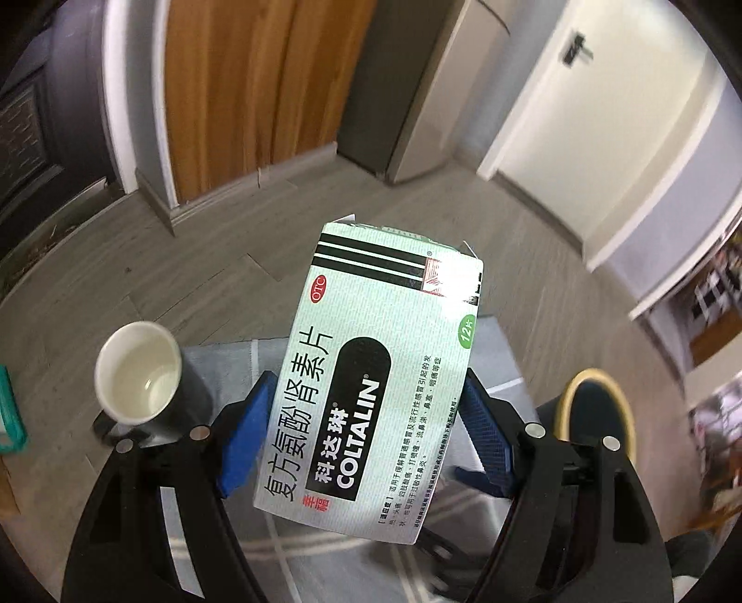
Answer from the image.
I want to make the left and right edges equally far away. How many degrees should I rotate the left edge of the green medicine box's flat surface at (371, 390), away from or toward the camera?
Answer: 0 degrees
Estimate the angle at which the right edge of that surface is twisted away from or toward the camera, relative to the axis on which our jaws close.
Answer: 1 degree toward the camera
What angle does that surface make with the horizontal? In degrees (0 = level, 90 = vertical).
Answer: 27 degrees
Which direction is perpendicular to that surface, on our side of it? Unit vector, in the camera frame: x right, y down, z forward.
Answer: x=0.01, y=-0.20, z=-0.98
